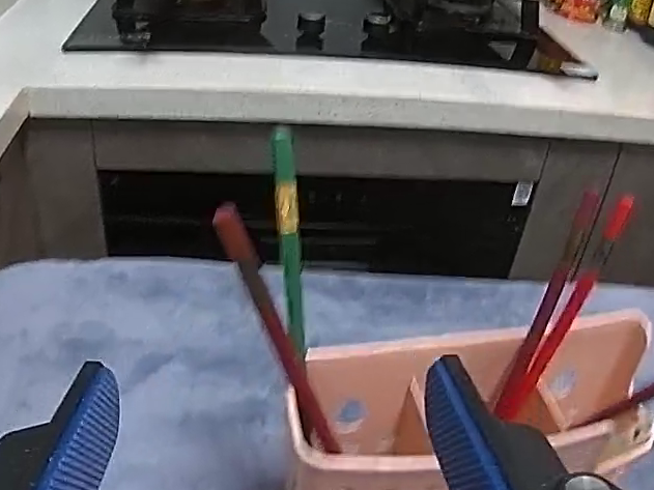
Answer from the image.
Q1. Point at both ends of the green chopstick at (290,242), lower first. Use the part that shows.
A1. (298,358) and (281,126)

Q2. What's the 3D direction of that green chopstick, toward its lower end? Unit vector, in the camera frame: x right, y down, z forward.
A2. (0.06, 0.95, 0.30)

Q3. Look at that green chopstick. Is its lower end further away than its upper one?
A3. Yes

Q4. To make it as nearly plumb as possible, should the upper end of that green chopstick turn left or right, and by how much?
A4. Turn it 7° right

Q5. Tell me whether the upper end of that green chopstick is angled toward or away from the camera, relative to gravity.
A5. Away from the camera

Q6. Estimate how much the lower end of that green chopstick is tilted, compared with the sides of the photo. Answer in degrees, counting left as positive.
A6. -4

